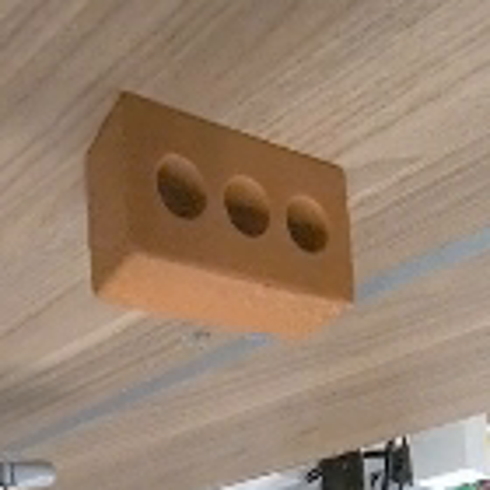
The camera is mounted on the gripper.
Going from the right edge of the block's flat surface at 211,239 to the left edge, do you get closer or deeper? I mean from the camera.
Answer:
Closer.
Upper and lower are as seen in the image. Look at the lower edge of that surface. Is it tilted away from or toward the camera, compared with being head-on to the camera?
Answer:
Toward the camera.
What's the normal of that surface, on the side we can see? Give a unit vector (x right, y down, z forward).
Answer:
[0.50, -0.43, -0.75]
